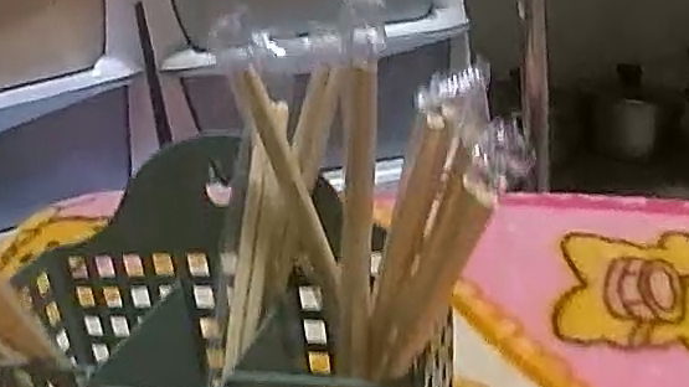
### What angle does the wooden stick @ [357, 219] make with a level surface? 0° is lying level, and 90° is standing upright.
83 deg

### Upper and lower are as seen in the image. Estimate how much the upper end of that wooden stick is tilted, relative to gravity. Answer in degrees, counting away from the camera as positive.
1

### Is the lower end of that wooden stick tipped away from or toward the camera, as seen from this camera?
Away from the camera

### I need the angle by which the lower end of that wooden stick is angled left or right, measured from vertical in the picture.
Left by 1 deg

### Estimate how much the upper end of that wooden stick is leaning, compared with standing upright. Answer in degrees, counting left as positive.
-7

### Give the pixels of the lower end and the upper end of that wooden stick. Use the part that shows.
[353, 376] and [359, 63]

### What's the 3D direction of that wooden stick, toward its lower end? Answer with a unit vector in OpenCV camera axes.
(-0.01, 0.95, 0.32)

